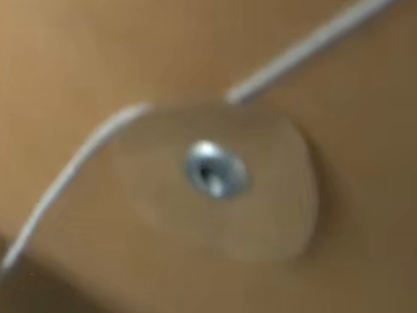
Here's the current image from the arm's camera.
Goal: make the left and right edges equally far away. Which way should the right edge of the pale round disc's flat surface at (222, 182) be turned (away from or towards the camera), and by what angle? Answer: turn it 11° away from the camera
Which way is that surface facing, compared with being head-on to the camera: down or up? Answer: down
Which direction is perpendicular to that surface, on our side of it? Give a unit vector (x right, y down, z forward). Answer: [-0.17, 0.56, -0.81]
